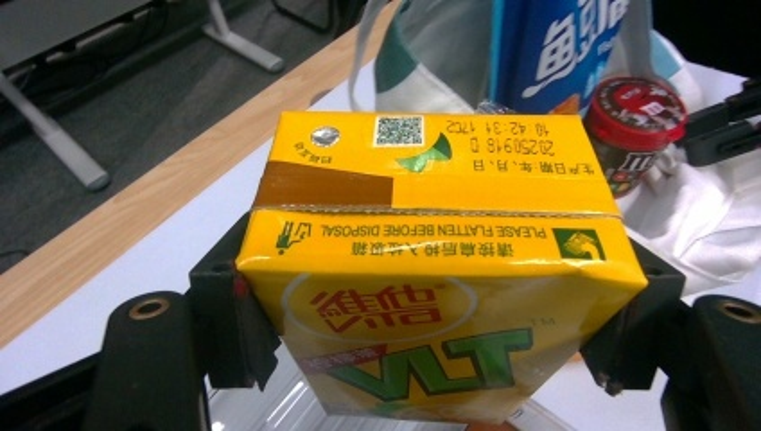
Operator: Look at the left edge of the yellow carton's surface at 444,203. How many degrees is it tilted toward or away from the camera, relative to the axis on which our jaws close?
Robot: Away by 2°.
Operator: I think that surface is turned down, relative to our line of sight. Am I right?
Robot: No.
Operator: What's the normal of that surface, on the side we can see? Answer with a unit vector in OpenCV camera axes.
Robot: (-0.03, -0.57, -0.82)
